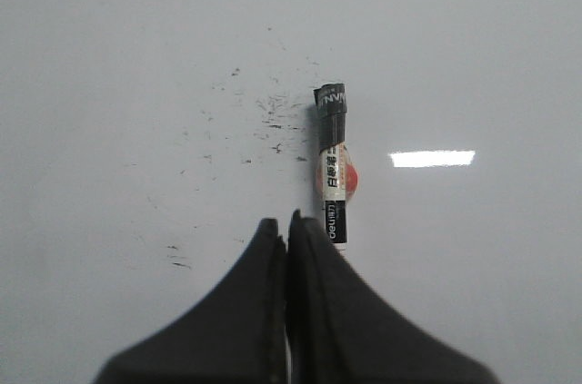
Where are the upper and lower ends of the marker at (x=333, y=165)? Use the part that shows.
(x=330, y=83) and (x=336, y=249)
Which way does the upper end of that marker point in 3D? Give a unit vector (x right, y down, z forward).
x=-0.03, y=-1.00, z=0.00
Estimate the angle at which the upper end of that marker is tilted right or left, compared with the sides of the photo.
2 degrees left.
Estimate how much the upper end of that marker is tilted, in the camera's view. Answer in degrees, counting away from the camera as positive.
3
